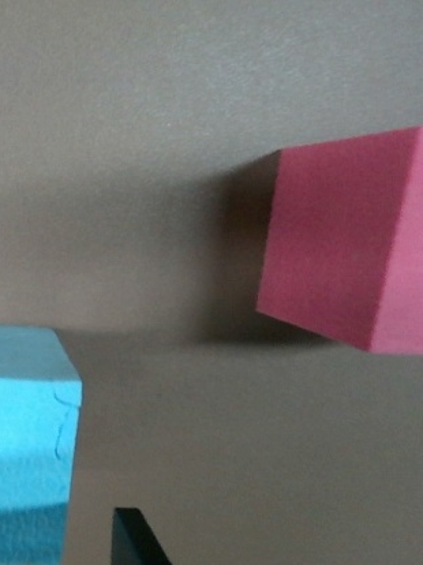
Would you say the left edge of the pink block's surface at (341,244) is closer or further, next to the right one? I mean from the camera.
further
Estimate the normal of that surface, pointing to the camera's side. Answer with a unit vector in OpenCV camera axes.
x=-0.89, y=-0.05, z=-0.44
